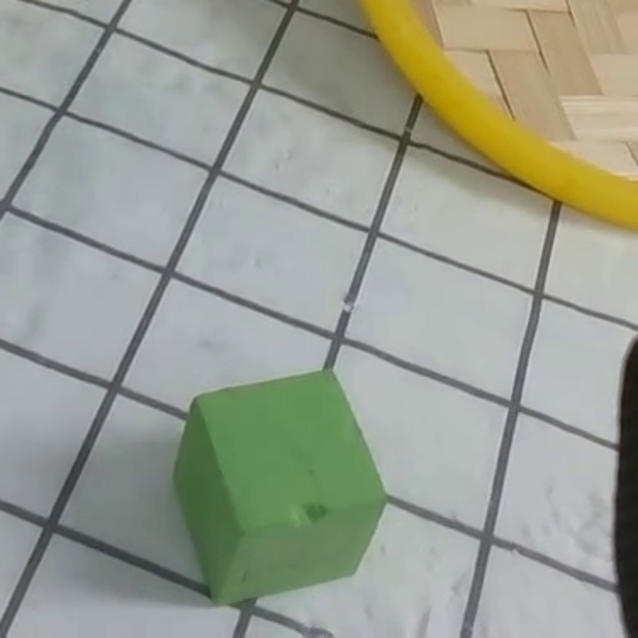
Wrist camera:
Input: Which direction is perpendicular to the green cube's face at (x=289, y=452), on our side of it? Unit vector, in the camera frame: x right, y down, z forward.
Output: (0.21, -0.58, -0.79)
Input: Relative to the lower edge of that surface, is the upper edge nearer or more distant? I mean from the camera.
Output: more distant
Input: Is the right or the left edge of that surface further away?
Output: the right edge
